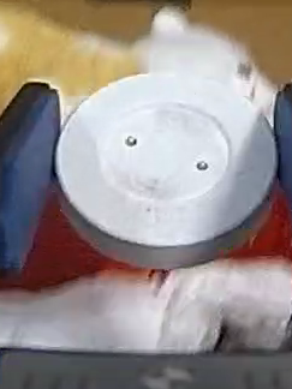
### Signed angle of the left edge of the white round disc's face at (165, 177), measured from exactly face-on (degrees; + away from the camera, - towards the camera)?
3

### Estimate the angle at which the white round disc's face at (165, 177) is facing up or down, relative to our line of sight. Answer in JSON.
{"direction": "up", "degrees": 28}

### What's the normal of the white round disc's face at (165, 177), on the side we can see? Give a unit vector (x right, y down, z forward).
[-0.06, -0.45, -0.89]

